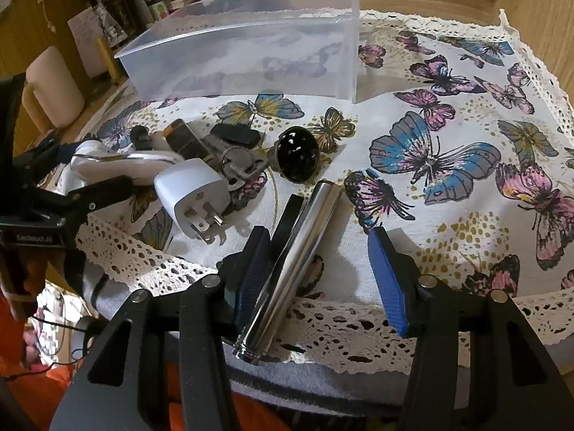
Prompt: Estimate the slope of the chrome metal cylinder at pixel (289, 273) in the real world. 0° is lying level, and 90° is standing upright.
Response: 1 deg

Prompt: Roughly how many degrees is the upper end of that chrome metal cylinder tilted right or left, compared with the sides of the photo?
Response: 25 deg right

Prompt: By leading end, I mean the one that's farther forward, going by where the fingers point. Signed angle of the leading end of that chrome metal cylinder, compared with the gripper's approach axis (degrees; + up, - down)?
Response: 38

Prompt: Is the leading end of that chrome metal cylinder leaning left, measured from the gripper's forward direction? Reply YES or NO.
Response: NO

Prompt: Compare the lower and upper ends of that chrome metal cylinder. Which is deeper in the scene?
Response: the upper end

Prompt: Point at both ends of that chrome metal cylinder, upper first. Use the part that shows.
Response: (330, 181) and (247, 362)

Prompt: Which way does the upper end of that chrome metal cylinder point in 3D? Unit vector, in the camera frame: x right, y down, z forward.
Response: [0.42, -0.82, 0.39]

